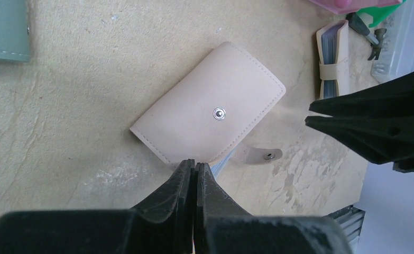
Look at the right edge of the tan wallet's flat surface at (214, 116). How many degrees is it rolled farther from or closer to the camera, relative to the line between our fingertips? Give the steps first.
Normal (right, down, forward): [0.10, -0.14, -0.99]
Line between the fingertips: [1.00, 0.01, 0.01]
Result: 5° farther from the camera
